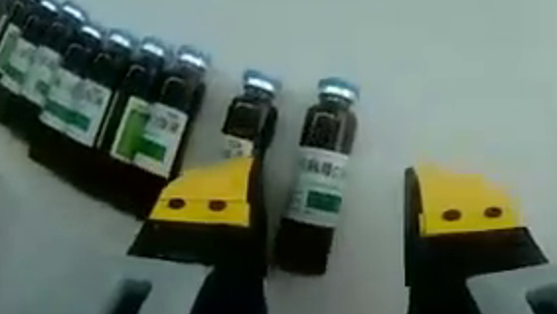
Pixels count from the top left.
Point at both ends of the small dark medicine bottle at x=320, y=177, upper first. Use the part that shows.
x=341, y=79 and x=300, y=273
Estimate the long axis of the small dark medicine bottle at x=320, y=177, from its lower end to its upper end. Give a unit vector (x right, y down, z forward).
[0.23, -0.97, 0.08]
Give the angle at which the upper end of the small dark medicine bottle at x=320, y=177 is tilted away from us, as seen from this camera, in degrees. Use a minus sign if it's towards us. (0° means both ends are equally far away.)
3
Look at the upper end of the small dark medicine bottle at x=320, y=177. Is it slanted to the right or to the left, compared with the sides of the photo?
right
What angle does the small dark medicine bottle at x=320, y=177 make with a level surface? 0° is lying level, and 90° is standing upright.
1 degree
